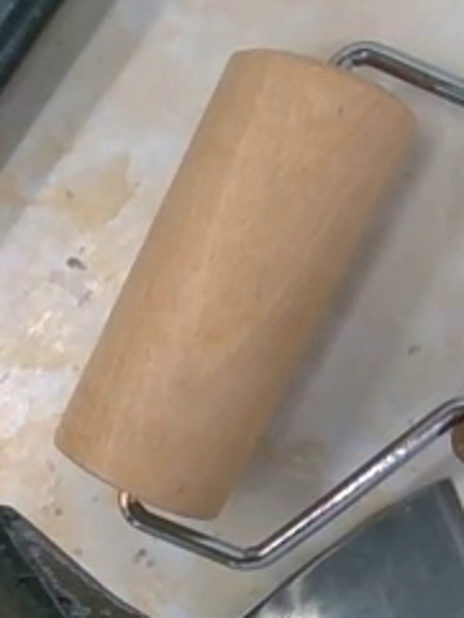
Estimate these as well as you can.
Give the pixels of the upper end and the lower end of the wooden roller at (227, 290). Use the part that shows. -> (327, 66) and (133, 497)
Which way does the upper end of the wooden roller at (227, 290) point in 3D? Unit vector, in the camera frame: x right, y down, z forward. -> [0.39, -0.92, 0.00]
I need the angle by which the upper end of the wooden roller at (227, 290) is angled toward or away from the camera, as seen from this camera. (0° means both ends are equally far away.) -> Away by 1°.
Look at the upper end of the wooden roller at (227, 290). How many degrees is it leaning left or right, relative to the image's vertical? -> Right by 24°.
